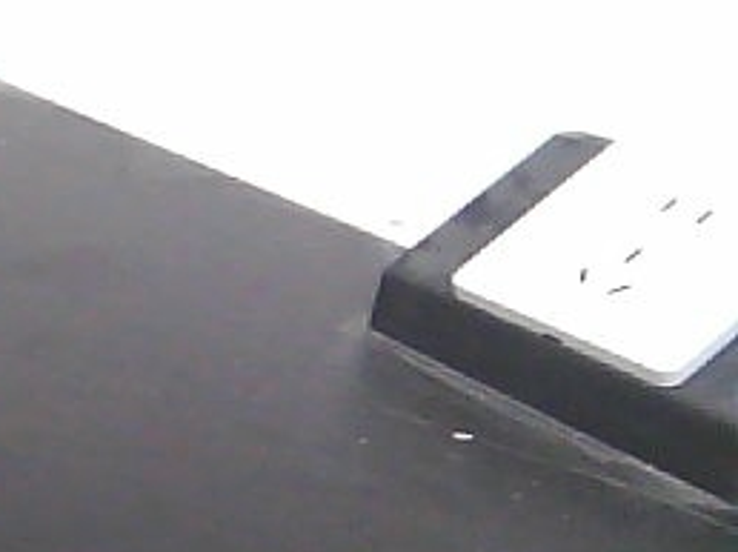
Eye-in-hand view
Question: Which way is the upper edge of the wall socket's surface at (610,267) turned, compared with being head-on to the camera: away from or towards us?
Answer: away from us

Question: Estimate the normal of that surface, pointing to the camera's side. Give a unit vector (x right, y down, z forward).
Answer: (-0.15, -0.75, -0.64)

